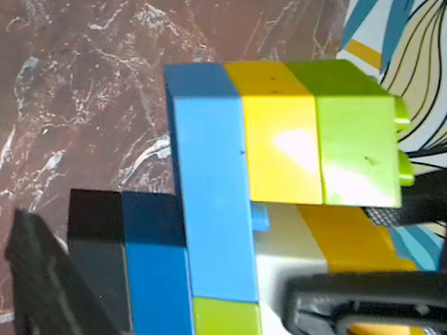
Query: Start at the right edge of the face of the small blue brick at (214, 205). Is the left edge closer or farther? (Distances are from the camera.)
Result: closer
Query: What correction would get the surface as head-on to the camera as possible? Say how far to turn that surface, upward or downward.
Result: turn it upward by 28°
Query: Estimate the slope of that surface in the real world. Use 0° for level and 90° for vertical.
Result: 55°
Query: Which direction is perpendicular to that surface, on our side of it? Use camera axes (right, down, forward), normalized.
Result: [0.18, 0.42, -0.89]
